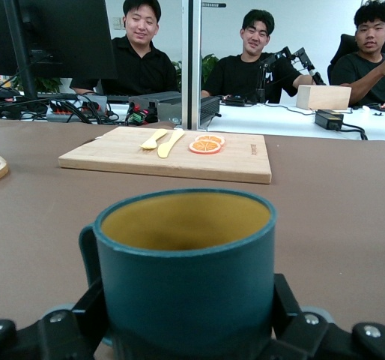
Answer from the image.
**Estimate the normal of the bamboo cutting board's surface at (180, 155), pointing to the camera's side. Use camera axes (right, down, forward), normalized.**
x=0.01, y=-0.92, z=-0.39

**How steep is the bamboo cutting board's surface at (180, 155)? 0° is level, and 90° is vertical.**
1 degree

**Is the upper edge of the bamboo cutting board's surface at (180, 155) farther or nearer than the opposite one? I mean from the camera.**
farther

